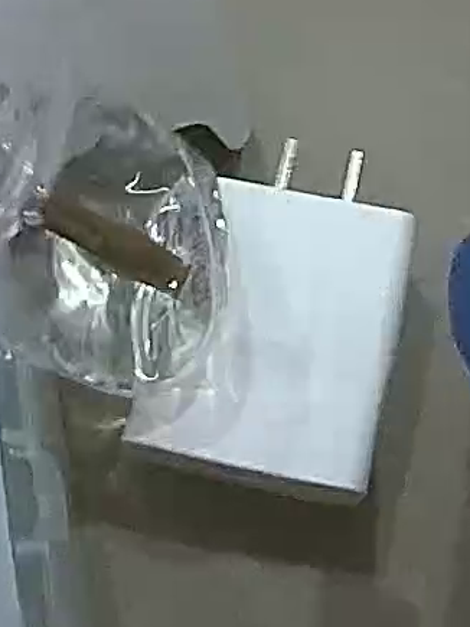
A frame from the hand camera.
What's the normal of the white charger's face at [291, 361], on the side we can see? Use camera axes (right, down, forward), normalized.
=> [-0.02, -0.29, -0.96]
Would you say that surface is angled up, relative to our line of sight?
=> yep
